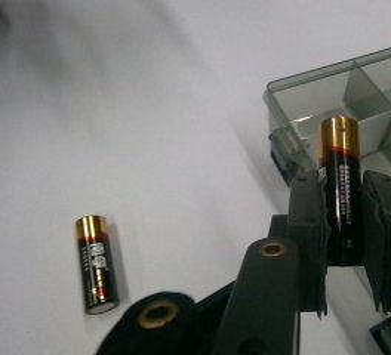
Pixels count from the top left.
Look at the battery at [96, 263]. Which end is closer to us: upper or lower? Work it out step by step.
Ends: upper [89, 216]; lower [104, 311]
Axis, lower to upper (right, down, forward): (-0.26, -0.81, 0.53)
Result: Lower
